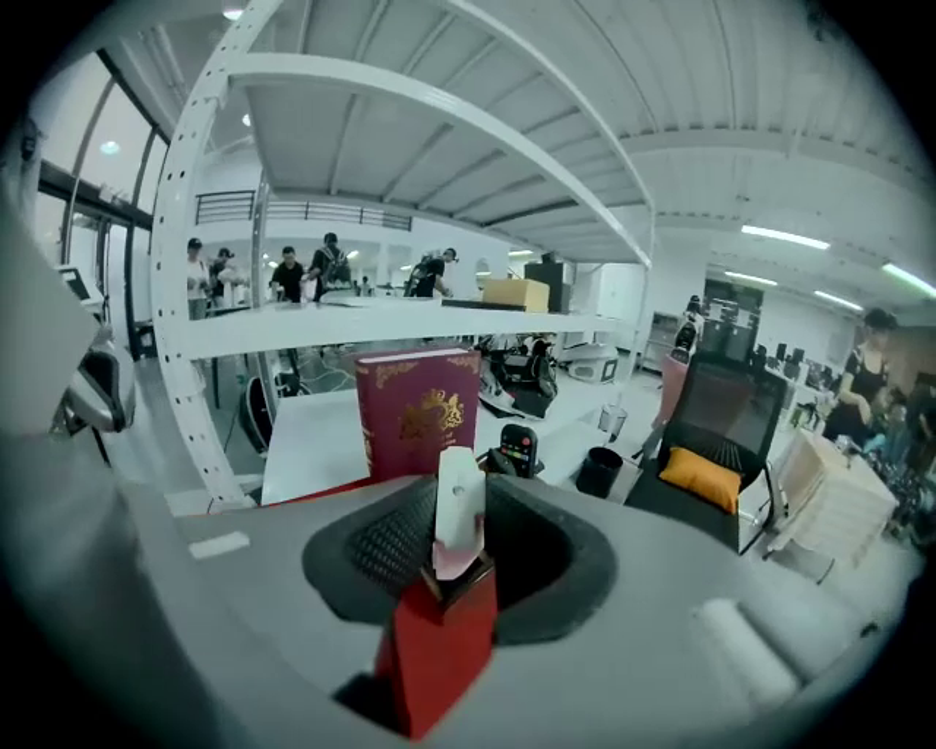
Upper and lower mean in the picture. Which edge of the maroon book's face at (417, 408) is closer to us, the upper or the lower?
Upper.
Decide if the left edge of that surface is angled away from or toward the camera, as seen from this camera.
Toward.
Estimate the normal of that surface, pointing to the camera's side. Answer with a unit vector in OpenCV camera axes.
(0.57, 0.28, -0.77)
